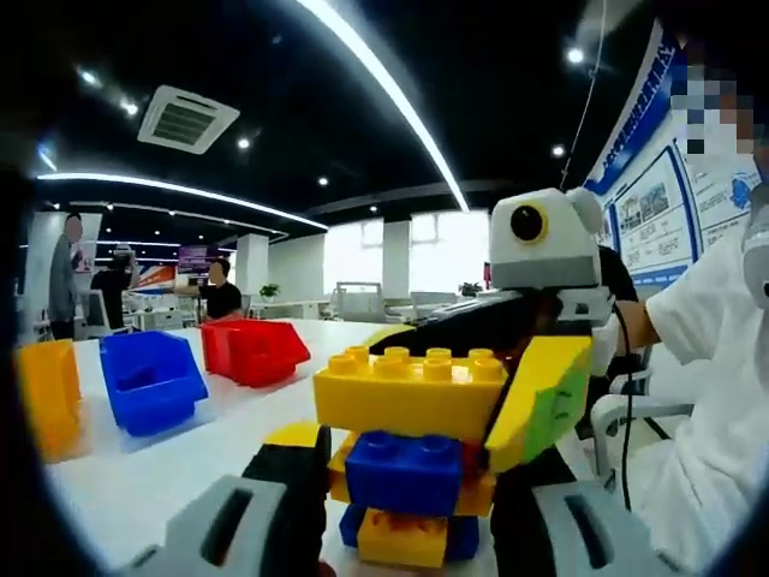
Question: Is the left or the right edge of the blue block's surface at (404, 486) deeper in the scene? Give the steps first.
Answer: Normal (right, down, forward): x=-0.26, y=-0.03, z=-0.96
Result: Left.

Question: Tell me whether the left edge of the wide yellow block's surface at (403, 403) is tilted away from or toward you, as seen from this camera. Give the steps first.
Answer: Normal (right, down, forward): x=-0.27, y=-0.02, z=-0.96
Result: Away.

